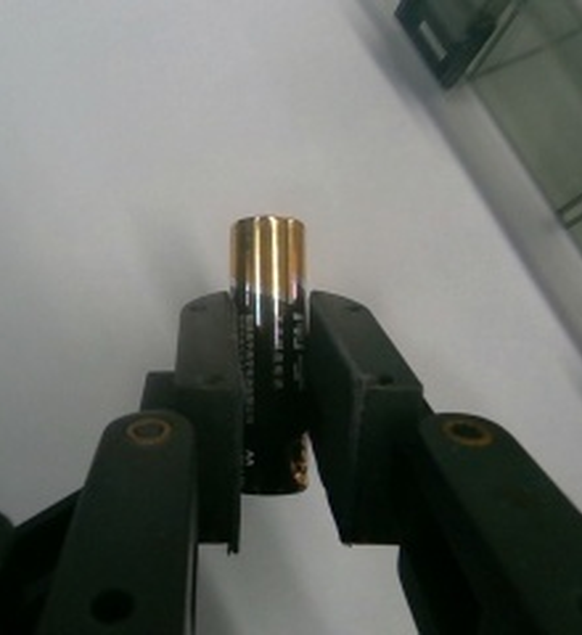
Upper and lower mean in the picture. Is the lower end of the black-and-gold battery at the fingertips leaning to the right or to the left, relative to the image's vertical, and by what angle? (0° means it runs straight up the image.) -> To the right by 1 degree.
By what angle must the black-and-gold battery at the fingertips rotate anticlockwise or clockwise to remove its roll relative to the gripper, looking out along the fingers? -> Turn it clockwise by 1 degree.
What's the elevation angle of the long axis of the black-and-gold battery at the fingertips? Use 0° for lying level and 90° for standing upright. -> 9 degrees.
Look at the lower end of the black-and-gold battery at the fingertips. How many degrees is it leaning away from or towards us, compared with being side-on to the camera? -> 0 degrees.
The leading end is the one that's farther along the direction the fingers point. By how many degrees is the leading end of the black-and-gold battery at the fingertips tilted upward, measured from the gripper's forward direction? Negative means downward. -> 69
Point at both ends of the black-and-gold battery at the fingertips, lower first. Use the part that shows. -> 276,493 and 272,217
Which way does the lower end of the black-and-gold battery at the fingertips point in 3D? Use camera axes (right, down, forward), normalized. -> (0.02, 1.00, -0.07)
